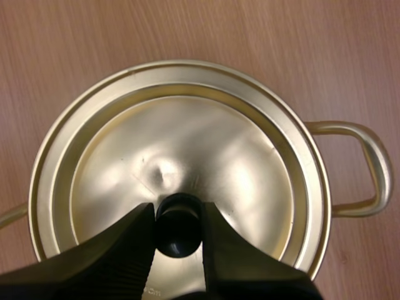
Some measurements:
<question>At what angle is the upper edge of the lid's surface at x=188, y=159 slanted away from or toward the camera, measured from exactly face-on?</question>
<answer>5° toward.</answer>
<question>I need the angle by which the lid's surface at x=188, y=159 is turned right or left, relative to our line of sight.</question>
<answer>6° left.</answer>
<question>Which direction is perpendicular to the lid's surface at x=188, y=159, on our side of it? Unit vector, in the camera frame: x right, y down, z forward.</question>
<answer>x=-0.06, y=0.05, z=-1.00</answer>
